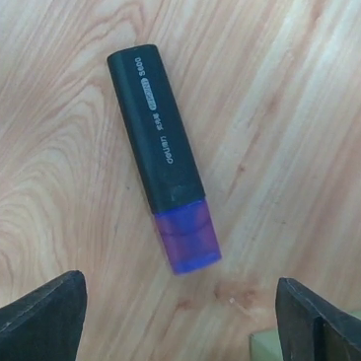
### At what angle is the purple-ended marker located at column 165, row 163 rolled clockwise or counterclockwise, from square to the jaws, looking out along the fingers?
22° counterclockwise

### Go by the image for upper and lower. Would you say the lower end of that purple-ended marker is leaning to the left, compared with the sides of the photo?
no

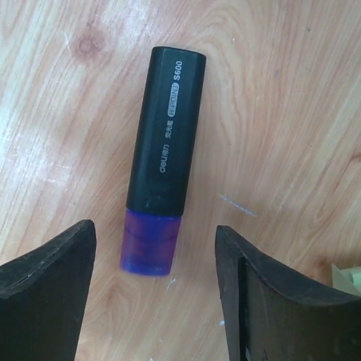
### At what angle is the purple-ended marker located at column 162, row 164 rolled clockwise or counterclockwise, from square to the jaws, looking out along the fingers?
14° clockwise

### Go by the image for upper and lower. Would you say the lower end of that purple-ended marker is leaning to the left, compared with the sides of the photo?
yes

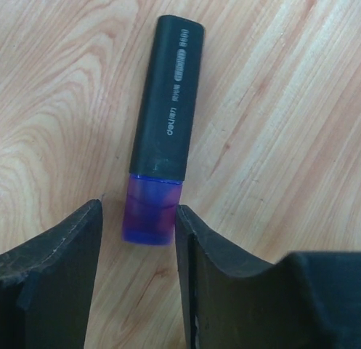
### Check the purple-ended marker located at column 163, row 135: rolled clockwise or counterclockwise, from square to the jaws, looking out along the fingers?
clockwise

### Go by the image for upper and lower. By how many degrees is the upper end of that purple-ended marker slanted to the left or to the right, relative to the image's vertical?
10° to the right

